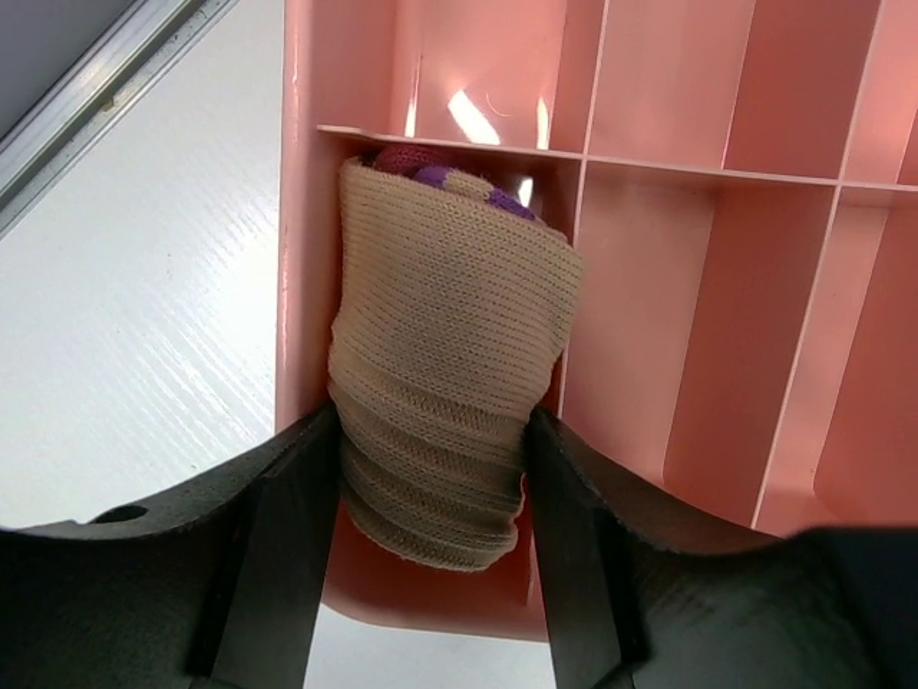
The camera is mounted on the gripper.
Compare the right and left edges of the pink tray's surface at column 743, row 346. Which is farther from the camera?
Left.
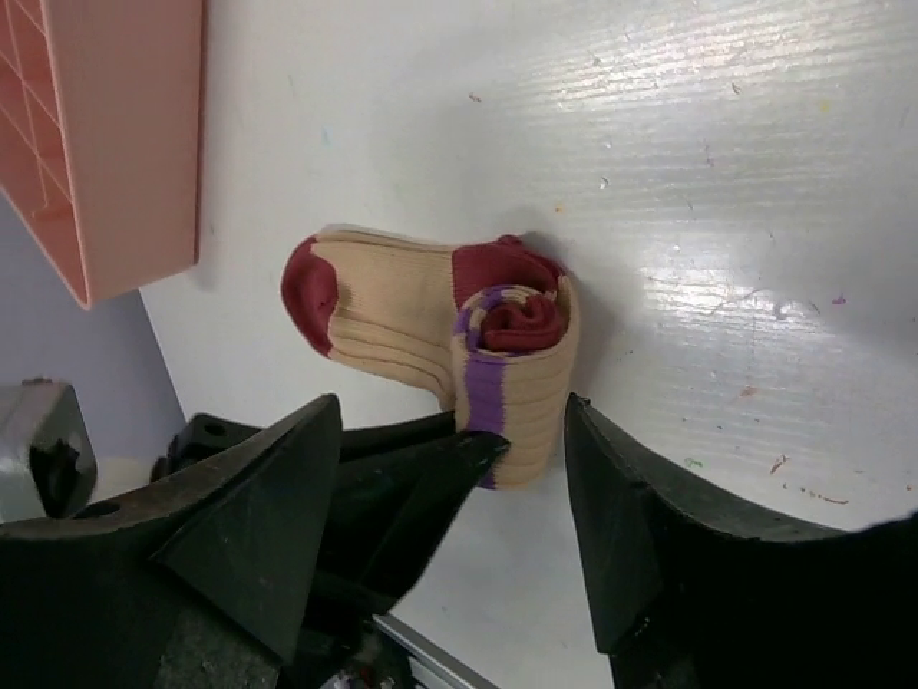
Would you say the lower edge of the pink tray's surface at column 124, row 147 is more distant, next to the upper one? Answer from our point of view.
Yes.
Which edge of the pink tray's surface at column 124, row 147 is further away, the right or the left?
Right.
